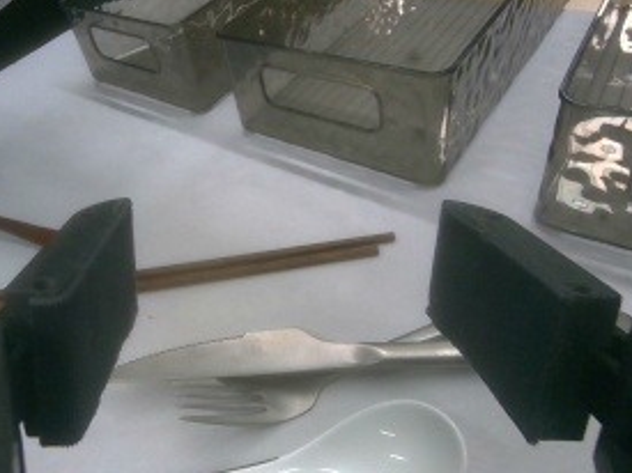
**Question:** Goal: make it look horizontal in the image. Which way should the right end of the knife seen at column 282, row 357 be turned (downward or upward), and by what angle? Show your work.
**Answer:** Ends: right column 459, row 349; left column 111, row 364
Result: Turn it downward by 3°.

